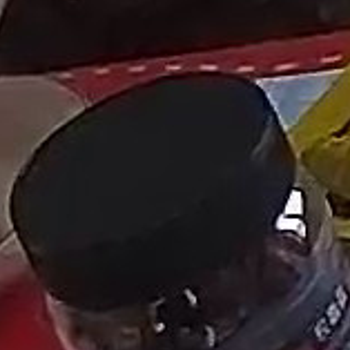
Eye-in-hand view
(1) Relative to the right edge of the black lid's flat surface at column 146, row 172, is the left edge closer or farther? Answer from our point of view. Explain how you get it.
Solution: Normal (right, down, forward): x=-0.38, y=-0.79, z=-0.48
Result: Farther
